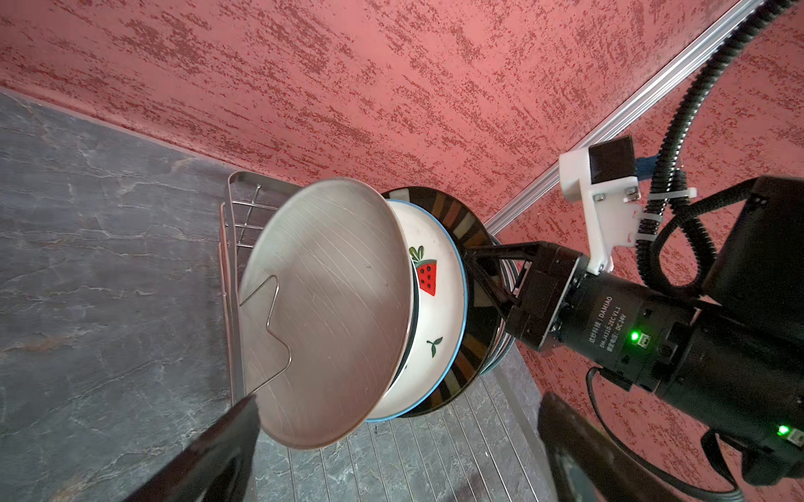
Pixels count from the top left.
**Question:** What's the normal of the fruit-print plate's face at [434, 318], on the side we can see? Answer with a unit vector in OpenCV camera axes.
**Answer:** [-0.36, -0.30, -0.88]

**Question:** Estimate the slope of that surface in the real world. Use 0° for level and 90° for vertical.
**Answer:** 66°

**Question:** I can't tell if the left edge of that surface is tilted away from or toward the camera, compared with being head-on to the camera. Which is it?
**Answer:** away

